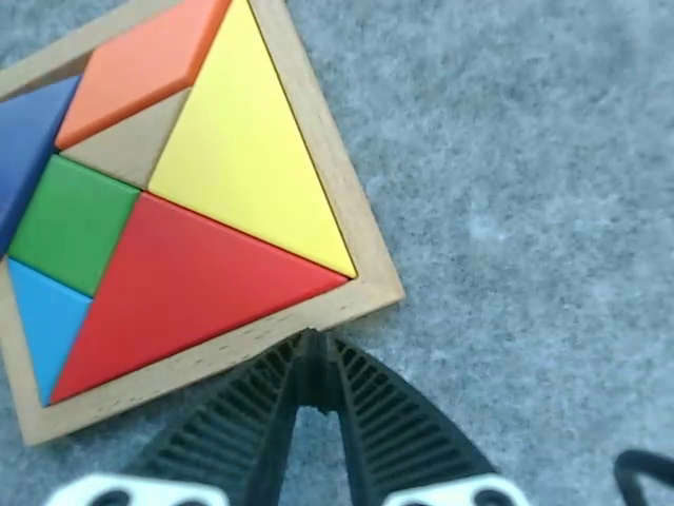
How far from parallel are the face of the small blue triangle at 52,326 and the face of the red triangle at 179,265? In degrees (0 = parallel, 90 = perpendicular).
5 degrees
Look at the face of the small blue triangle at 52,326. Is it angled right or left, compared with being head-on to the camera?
left
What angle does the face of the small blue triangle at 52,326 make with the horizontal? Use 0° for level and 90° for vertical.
4 degrees
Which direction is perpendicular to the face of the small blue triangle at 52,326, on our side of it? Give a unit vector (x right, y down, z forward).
x=-0.11, y=-0.14, z=-0.98
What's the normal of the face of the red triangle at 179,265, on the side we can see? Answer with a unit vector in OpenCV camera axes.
x=-0.18, y=-0.08, z=-0.98
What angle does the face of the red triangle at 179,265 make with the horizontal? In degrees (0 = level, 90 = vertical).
3 degrees
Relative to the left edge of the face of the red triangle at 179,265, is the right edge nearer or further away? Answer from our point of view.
nearer
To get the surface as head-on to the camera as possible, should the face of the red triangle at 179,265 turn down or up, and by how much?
turn it down by 4 degrees
